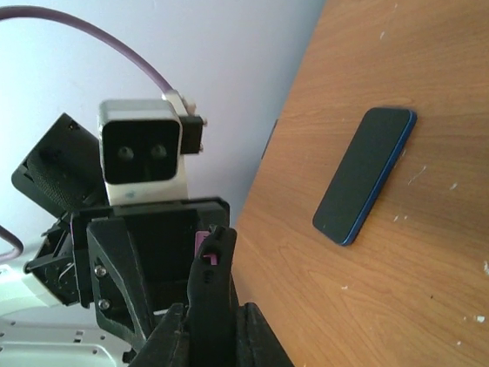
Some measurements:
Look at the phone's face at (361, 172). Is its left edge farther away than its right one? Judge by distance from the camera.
Yes

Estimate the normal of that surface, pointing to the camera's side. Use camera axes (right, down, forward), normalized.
x=-0.88, y=-0.33, z=-0.35

